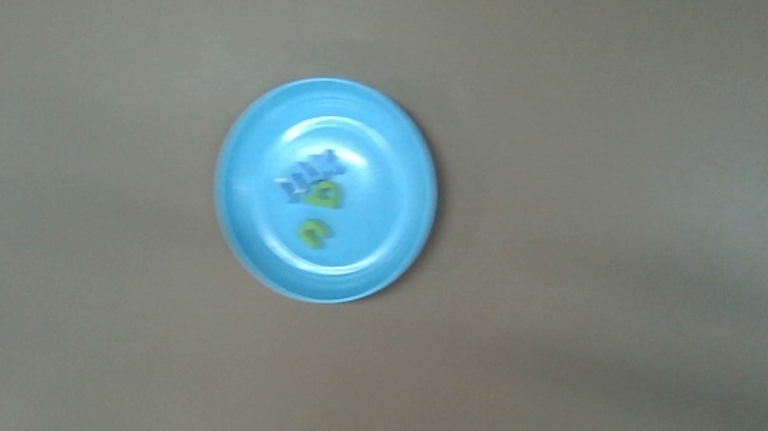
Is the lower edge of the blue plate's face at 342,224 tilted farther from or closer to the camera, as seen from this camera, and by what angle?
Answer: farther by 5 degrees
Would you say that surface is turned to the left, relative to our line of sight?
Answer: yes
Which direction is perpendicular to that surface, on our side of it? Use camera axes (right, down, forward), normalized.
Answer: [-0.18, 0.07, -0.98]
